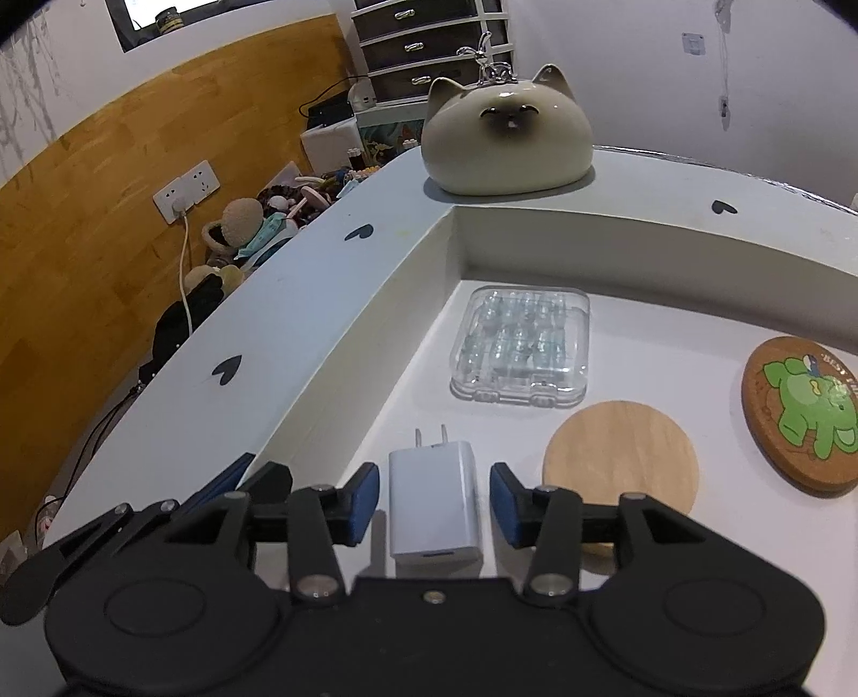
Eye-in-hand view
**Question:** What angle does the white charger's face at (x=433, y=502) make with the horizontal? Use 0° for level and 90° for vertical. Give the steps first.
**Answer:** Normal (right, down, forward): x=-0.25, y=-0.65, z=-0.72
Up: x=-0.24, y=-0.68, z=-0.69
Result: 3°.

